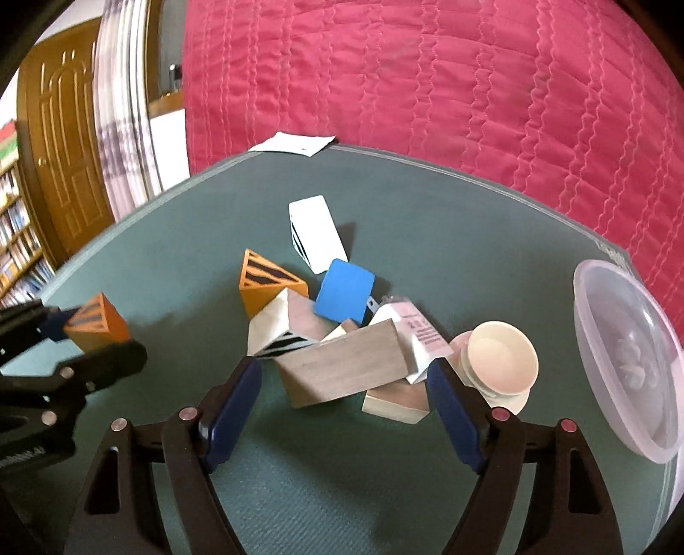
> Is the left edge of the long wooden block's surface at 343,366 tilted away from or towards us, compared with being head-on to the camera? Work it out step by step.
Normal (right, down, forward): [-0.17, -0.05, -0.98]
Result: Away from us
